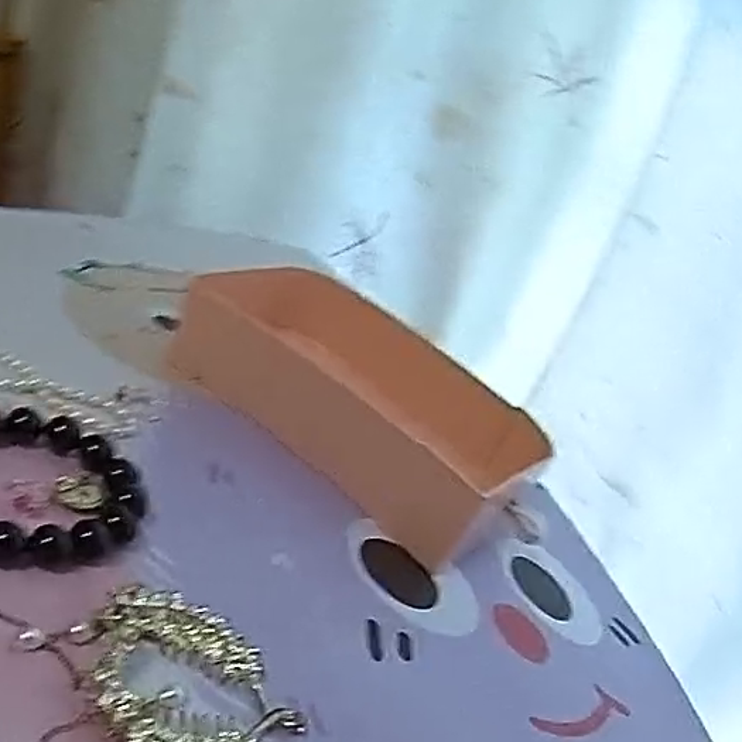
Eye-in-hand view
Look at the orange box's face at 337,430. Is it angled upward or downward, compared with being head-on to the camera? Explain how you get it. Normal (right, down, forward): [-0.49, 0.15, -0.86]
Result: down
